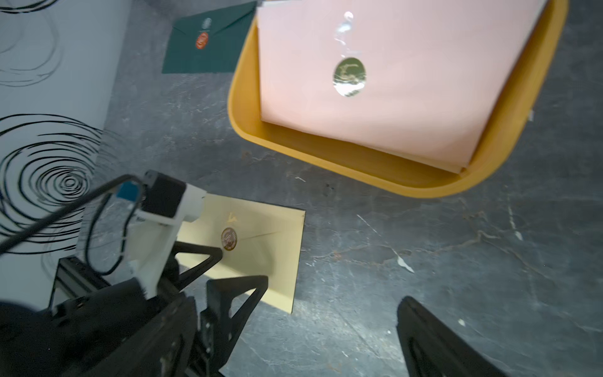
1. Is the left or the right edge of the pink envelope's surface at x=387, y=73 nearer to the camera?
right
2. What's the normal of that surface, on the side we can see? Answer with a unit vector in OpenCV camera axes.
[-0.55, 0.35, -0.75]
